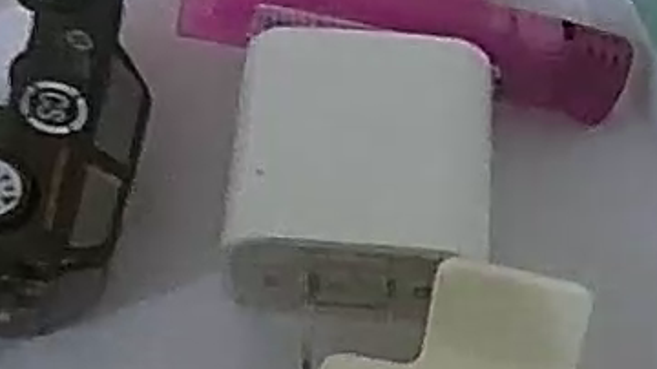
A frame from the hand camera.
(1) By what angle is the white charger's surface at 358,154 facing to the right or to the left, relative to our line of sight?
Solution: 2° right
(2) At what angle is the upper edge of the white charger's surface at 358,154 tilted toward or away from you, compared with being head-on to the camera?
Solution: 32° away
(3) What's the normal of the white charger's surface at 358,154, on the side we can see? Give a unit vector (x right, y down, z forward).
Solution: (0.01, -0.51, -0.86)
